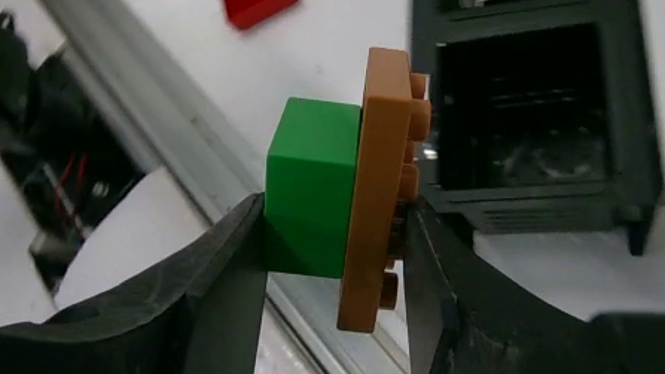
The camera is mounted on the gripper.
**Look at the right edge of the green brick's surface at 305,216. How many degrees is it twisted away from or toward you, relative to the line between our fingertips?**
Toward by 2°

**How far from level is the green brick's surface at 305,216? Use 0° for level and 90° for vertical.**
50°

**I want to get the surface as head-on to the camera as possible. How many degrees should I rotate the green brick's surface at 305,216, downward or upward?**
Turn it up by 34°

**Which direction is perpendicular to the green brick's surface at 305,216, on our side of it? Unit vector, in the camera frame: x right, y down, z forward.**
(-0.07, 0.52, -0.85)

